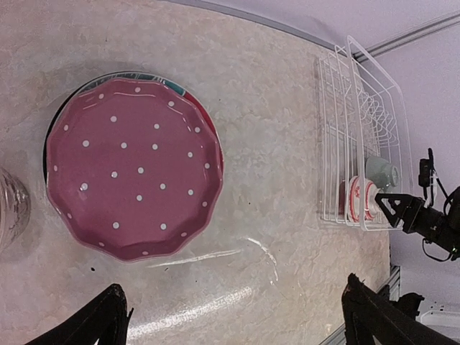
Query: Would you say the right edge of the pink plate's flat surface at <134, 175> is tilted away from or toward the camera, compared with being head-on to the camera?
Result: away
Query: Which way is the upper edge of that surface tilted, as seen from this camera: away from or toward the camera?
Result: away
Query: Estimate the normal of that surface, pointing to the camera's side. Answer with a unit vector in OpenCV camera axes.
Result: x=0.57, y=-0.16, z=-0.81
